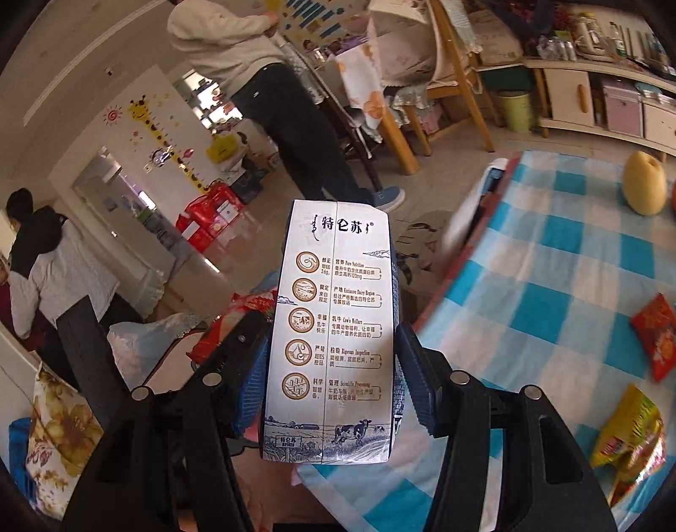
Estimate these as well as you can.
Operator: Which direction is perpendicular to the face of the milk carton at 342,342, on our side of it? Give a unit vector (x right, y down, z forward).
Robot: (0.12, -0.40, -0.91)
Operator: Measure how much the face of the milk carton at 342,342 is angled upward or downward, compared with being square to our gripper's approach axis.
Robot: 39 degrees upward
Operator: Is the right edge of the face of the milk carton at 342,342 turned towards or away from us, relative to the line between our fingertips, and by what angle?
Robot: 7 degrees away from us
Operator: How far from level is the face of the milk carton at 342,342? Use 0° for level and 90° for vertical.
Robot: 42 degrees
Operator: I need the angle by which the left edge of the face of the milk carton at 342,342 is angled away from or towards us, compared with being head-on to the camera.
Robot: 8 degrees towards us
